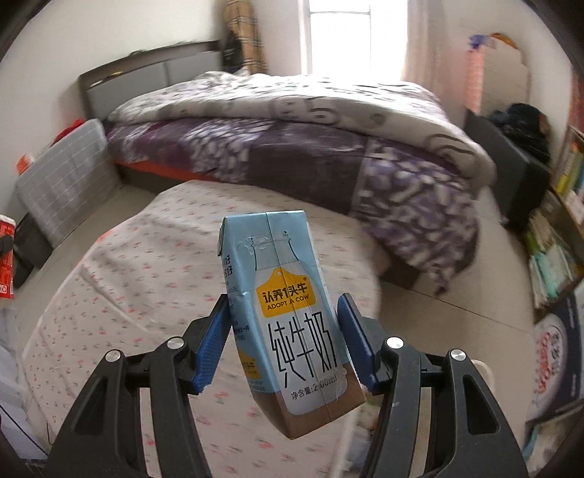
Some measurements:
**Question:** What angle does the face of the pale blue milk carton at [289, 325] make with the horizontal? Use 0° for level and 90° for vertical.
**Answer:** 26°

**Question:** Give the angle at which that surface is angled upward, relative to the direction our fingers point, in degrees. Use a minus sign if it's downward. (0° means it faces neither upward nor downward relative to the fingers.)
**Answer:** 41

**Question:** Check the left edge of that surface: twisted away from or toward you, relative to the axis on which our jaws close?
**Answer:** Toward me

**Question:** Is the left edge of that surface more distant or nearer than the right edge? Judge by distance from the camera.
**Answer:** Nearer

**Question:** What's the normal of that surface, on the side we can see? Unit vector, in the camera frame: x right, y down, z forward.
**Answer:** x=0.32, y=-0.43, z=-0.84

